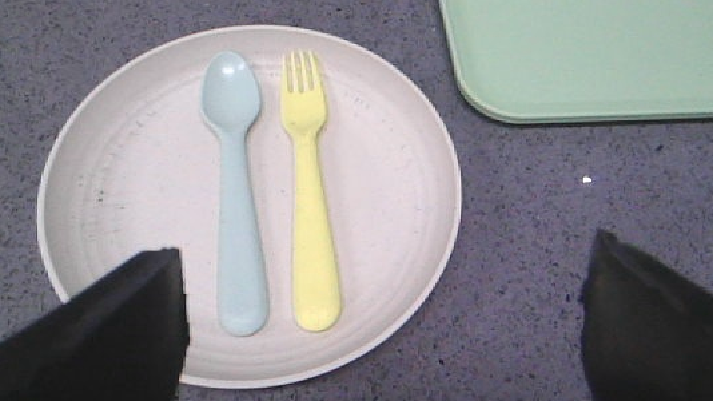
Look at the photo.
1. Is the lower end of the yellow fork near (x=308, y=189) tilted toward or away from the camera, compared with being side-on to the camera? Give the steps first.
Ends: lower (x=318, y=331); upper (x=298, y=52)
Axis, upper to lower (right, down, forward): (0.11, 0.86, -0.50)
Result: Toward
